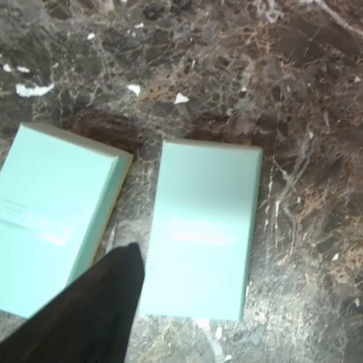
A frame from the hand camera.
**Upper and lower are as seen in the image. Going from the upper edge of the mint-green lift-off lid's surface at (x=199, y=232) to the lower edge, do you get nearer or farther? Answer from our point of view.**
farther

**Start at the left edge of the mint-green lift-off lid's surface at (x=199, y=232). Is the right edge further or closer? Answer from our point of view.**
closer

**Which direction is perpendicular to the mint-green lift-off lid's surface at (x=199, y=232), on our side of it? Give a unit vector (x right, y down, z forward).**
[-0.24, 0.14, -0.96]

